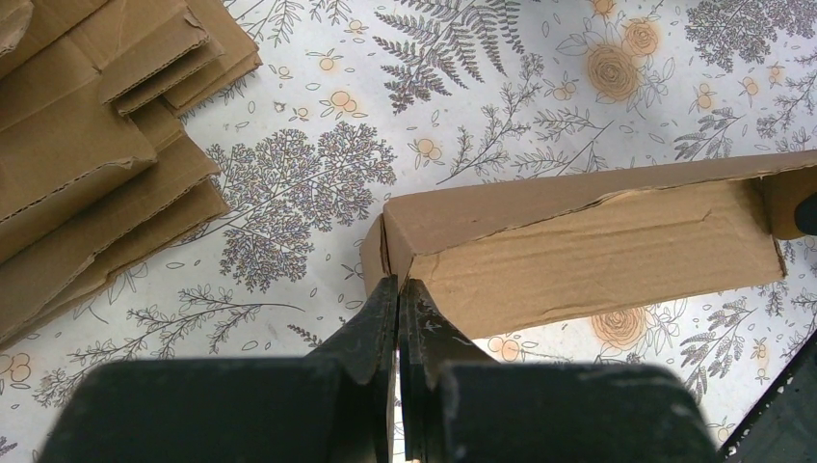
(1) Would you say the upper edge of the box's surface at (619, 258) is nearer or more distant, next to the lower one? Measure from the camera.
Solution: nearer
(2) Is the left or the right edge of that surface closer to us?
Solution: the left edge
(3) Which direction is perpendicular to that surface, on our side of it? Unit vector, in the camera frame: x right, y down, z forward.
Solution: (0.17, 0.10, -0.98)
